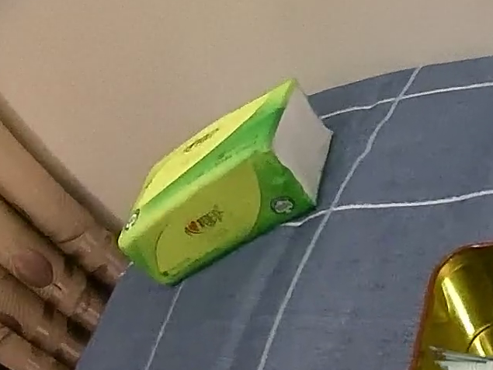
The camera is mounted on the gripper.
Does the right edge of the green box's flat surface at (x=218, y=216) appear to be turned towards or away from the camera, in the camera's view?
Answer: towards
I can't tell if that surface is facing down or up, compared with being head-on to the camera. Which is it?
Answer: down
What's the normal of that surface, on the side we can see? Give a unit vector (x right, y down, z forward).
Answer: [-0.18, 0.57, -0.80]
